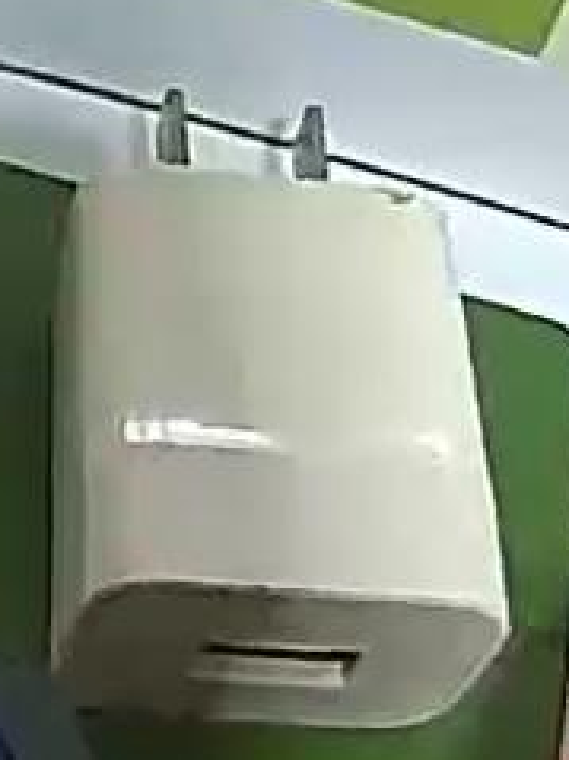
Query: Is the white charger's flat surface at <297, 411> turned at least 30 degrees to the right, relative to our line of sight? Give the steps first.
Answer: Normal (right, down, forward): [0.26, -0.57, -0.78]
Result: no
